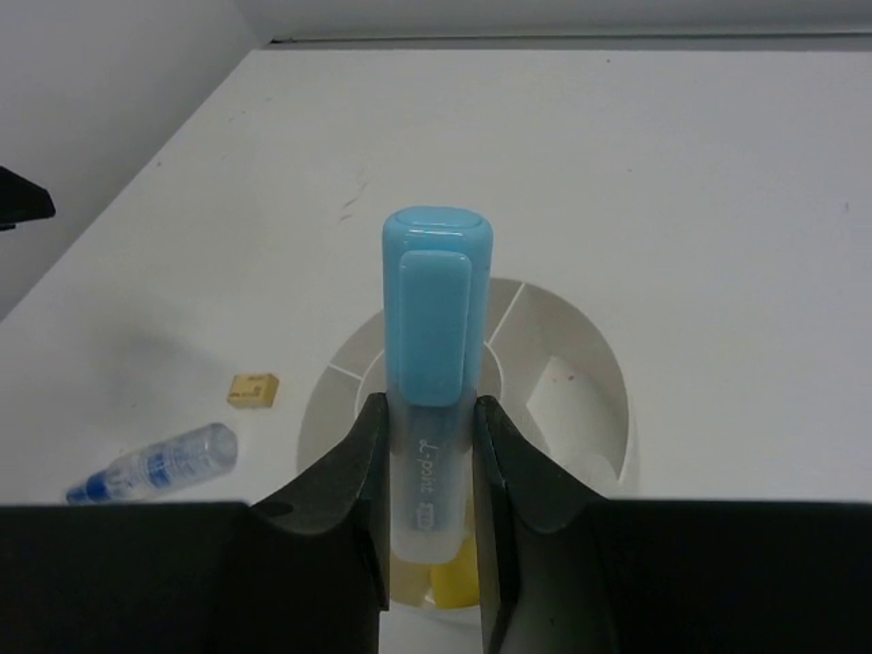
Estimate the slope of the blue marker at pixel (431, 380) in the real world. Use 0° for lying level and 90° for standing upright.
57°.
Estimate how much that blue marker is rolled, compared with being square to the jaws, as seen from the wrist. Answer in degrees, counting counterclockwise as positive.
-3
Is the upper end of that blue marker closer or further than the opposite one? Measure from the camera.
Closer.
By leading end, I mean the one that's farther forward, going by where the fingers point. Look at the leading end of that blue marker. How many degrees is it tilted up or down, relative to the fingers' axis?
73° up.
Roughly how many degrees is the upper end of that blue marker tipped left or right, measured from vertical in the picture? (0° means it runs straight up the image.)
3° right.
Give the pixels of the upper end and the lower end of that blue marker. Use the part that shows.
(440, 207) and (422, 562)
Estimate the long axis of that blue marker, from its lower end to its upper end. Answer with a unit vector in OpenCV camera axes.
x=0.05, y=-0.85, z=-0.52
